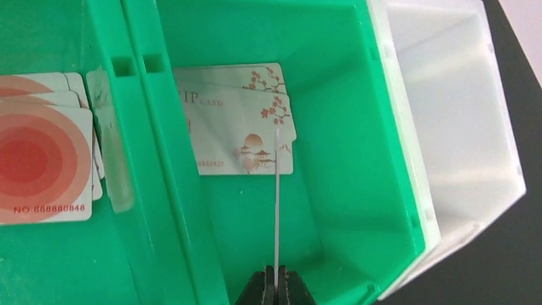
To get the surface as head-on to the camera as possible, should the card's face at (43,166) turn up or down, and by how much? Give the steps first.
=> Normal (right, down, forward): (0.49, -0.14, -0.86)
Result: Turn it down by 6°
